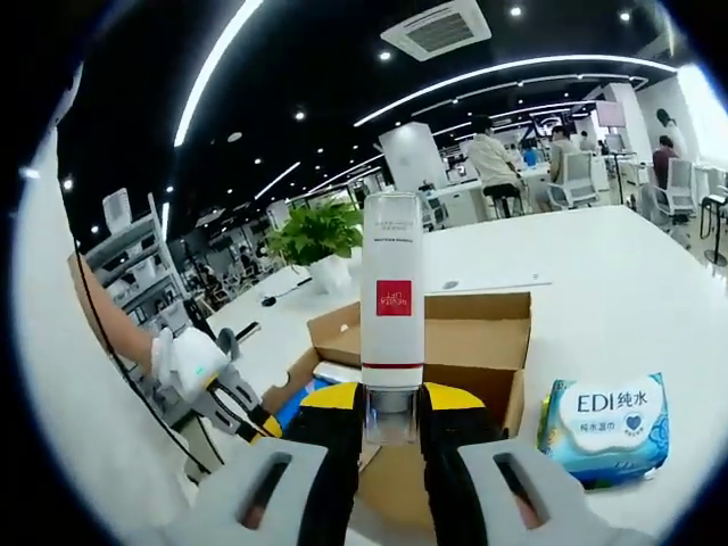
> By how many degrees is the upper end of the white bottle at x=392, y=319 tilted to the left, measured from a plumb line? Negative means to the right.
-26
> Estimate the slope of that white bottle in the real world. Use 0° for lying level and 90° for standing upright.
55°
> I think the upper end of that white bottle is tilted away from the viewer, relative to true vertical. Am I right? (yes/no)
yes
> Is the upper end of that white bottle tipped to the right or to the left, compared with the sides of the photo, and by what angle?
2° right
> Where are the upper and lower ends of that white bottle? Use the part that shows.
x=395, y=192 and x=387, y=444
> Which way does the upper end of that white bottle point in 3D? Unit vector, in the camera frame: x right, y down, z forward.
(0.04, -0.99, 0.15)
